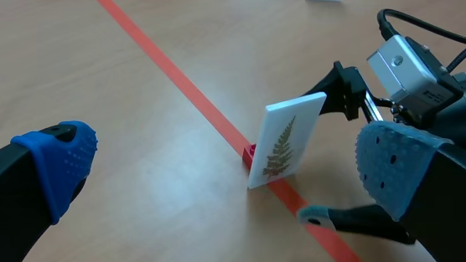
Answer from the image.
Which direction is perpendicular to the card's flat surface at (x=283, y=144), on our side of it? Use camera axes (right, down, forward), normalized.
x=0.40, y=0.70, z=-0.59
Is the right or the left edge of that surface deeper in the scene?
right
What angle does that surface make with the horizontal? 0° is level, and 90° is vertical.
83°
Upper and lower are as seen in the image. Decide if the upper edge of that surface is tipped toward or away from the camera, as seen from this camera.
toward
